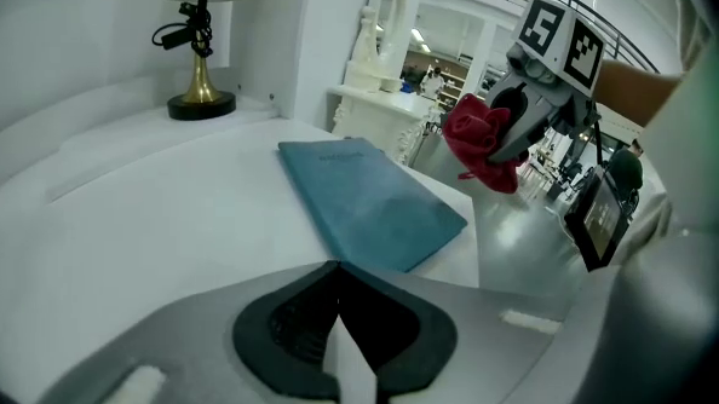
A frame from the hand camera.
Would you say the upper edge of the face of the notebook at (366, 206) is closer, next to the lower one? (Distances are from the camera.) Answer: nope
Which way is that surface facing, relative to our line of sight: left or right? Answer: right
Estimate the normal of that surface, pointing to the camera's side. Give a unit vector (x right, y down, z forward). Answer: (0.26, -0.72, -0.64)
